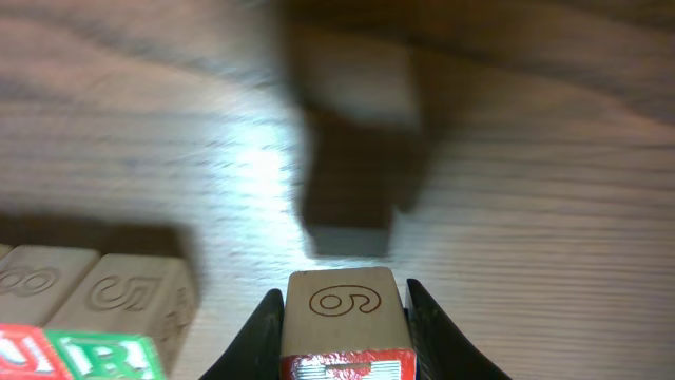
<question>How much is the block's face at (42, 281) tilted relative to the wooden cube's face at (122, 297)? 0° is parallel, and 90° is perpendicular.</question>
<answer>1°</answer>
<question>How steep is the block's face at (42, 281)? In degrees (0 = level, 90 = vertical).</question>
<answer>90°</answer>
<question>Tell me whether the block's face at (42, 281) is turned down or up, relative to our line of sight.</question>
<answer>up</answer>
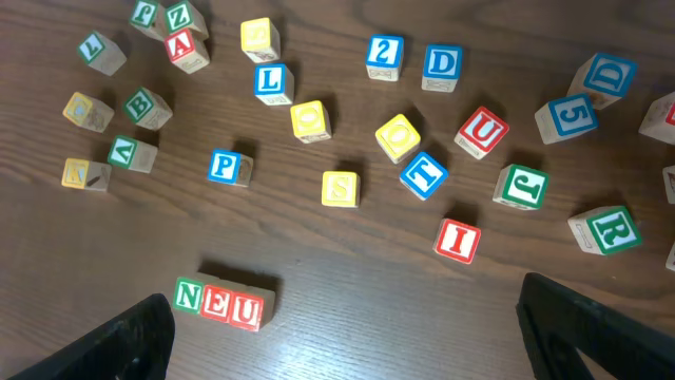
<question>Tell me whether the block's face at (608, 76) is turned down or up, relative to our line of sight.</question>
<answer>up</answer>
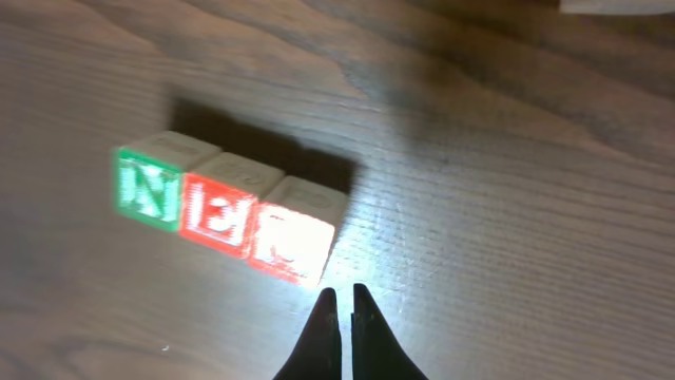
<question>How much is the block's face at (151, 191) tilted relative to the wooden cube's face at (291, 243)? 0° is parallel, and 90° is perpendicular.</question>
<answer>0°</answer>
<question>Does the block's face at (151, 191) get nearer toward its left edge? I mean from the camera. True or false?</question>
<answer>false</answer>
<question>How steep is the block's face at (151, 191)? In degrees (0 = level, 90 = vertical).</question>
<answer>1°</answer>
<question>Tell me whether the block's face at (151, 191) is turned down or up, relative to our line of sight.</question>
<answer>down</answer>
